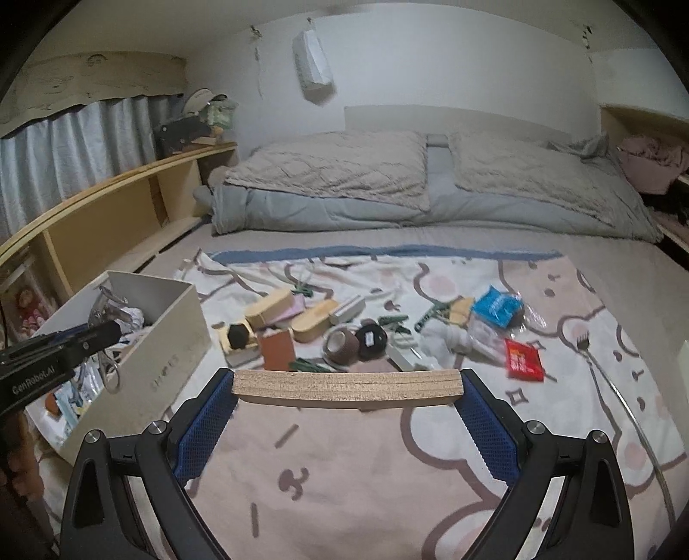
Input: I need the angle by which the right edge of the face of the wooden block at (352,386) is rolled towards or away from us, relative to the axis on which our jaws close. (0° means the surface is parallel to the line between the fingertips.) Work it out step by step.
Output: Normal (right, down, forward): [-0.03, -0.65, -0.76]
Line between the fingertips: [1.00, 0.00, -0.01]
Result: Towards by 1°
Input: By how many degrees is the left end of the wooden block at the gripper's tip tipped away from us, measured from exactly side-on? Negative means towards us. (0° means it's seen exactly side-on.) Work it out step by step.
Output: Ends: left (233,383); right (462,386)
Axis, right to left (right, down, forward): [-1.00, 0.00, 0.03]
Result: 1
